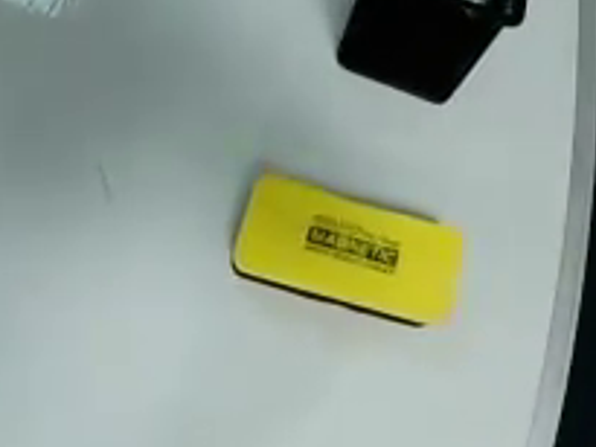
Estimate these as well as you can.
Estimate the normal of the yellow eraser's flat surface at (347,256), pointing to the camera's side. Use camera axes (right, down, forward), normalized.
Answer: x=0.11, y=-0.23, z=-0.97
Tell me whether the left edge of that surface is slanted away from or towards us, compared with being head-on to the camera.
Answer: Towards
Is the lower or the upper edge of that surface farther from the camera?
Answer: Upper
